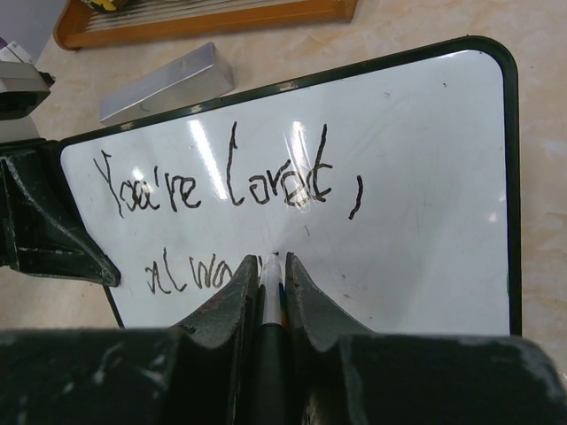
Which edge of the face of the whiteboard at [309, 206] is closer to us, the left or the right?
Right.
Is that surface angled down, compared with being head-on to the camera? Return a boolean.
True
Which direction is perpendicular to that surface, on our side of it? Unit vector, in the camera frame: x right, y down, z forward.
x=-0.35, y=0.33, z=-0.88
